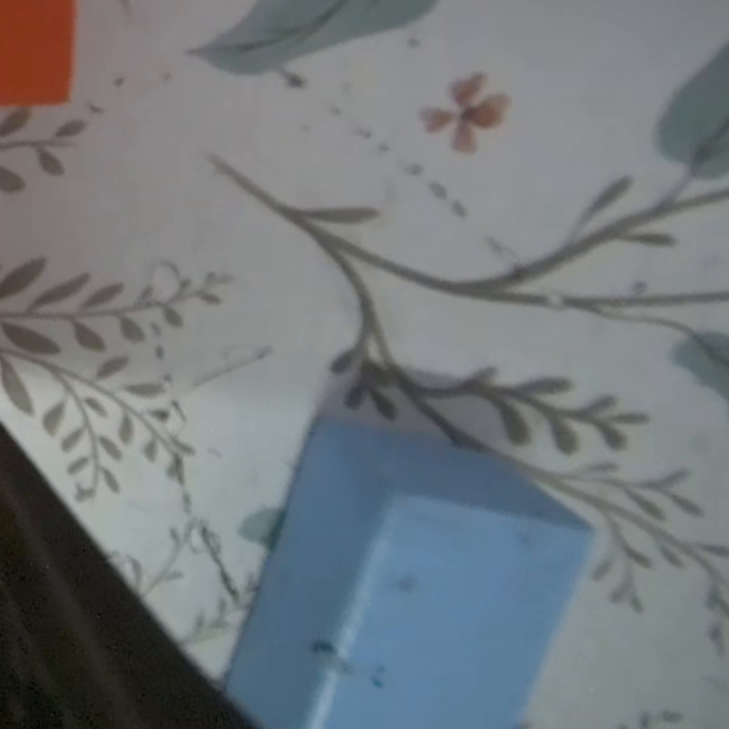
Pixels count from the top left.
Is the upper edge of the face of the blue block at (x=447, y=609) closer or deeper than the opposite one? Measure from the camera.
closer
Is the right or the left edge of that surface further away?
the right edge
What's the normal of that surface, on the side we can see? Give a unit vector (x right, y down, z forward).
(0.57, 0.45, -0.69)
